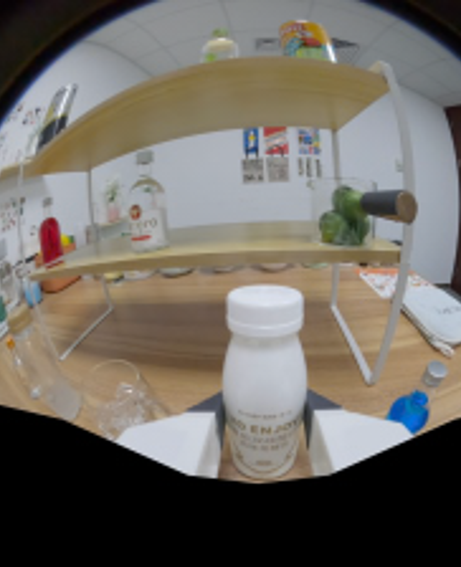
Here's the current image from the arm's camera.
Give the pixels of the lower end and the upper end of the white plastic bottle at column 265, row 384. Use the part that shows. column 259, row 477 and column 269, row 287
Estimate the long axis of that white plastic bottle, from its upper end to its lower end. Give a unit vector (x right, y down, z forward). x=-0.02, y=0.99, z=0.13
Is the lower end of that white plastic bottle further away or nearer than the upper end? further away
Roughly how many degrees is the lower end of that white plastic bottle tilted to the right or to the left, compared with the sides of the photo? to the left by 3 deg
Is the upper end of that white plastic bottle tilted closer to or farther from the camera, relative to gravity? farther from the camera
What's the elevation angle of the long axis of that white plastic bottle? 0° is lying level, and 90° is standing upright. 74 deg
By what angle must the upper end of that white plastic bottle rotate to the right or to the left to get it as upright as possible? turn it to the left by 5 deg
